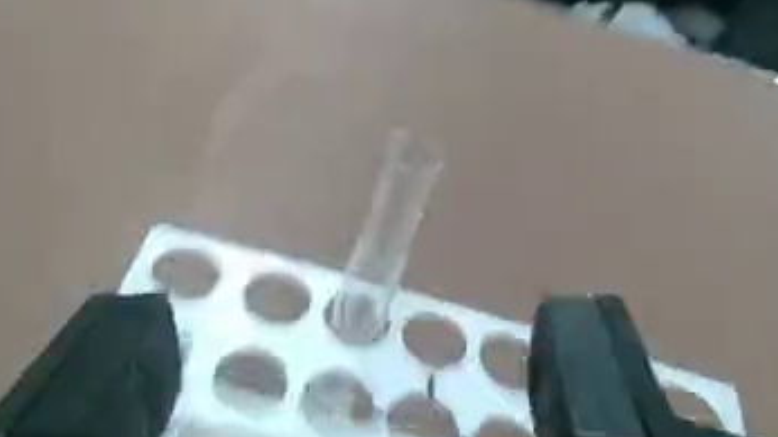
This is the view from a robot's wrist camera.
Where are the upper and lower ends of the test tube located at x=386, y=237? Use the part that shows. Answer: x=421, y=135 and x=349, y=344
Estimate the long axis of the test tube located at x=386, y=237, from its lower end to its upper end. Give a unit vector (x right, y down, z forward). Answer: x=0.21, y=-0.63, z=-0.75
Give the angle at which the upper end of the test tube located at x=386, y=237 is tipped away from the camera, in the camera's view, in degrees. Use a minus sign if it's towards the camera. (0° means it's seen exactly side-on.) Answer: -51
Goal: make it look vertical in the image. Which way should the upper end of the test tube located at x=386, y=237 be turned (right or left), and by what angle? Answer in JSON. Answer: {"turn": "left", "degrees": 19}
